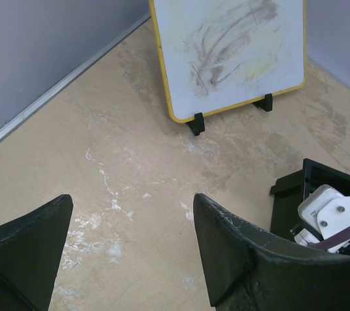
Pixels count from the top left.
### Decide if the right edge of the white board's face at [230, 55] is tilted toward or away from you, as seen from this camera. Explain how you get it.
Normal (right, down, forward): (0.47, 0.20, -0.86)
Result: away

